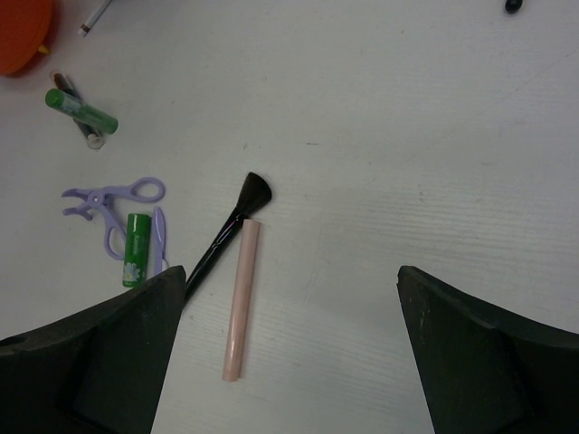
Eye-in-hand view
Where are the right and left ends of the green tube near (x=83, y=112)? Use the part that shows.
(x=116, y=128) and (x=46, y=94)

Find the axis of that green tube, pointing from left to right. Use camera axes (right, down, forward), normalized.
(0.35, 0.16, 0.92)

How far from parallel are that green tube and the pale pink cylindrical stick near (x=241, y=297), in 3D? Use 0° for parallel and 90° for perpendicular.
90 deg

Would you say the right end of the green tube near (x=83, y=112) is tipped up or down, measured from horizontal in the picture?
down

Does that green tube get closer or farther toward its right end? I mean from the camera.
farther

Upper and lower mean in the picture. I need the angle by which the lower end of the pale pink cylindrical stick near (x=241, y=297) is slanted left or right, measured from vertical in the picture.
8 deg left

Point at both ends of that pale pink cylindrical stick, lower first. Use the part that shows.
(x=230, y=381) and (x=251, y=219)

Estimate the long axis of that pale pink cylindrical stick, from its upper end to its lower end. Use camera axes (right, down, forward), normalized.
(-0.12, 0.99, -0.12)

